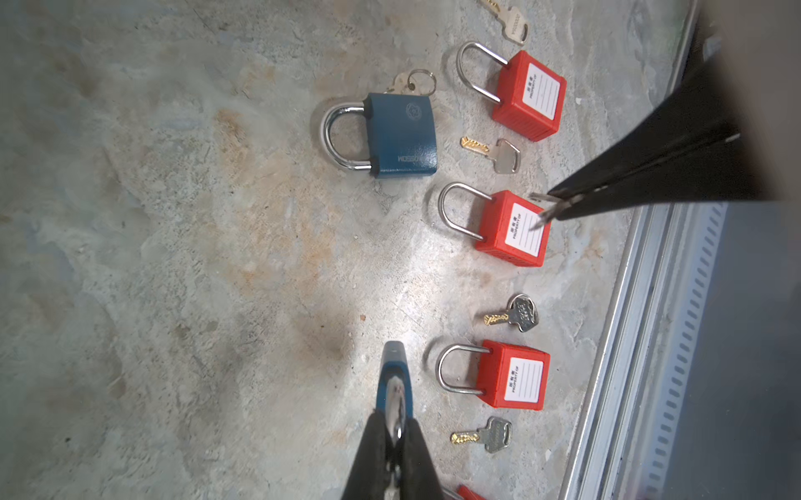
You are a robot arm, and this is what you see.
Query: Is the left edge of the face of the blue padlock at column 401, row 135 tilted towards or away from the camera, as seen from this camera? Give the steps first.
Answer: Normal (right, down, forward): [0.36, -0.04, -0.93]
Result: Towards
